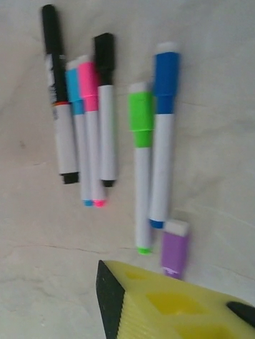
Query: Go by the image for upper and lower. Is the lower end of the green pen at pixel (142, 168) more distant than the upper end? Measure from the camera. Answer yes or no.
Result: Yes
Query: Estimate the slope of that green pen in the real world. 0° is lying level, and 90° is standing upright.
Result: 6°
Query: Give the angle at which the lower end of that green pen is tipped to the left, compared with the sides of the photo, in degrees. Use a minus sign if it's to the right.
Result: 0
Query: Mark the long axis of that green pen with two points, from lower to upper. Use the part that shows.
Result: (143, 254) and (142, 82)
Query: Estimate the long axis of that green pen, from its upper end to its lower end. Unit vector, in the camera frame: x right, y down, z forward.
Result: x=0.02, y=0.97, z=0.23
